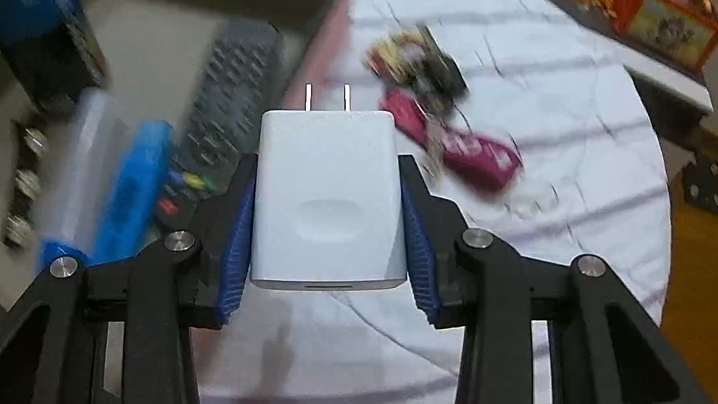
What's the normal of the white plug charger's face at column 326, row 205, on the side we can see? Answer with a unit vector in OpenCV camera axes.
[0.08, -0.30, -0.95]

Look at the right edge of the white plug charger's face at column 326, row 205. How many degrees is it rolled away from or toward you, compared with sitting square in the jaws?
0°

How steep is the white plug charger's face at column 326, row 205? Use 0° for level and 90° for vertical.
7°

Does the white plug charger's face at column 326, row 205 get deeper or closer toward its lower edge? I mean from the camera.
closer

